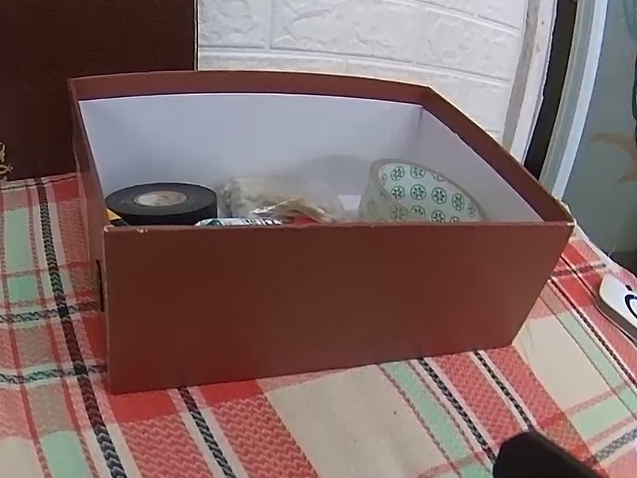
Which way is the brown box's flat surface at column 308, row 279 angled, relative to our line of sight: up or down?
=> down
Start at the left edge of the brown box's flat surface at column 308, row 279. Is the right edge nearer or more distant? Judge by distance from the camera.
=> more distant
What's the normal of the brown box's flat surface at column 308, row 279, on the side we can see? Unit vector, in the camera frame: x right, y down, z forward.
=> x=0.37, y=0.63, z=-0.68
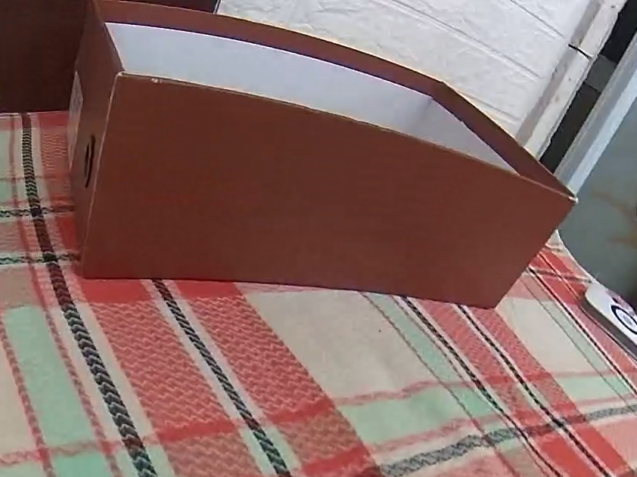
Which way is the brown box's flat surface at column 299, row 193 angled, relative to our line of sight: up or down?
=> down
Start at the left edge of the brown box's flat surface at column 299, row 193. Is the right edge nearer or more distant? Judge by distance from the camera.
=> more distant
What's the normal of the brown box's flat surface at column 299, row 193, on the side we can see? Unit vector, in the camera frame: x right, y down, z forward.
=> x=0.33, y=0.63, z=-0.70
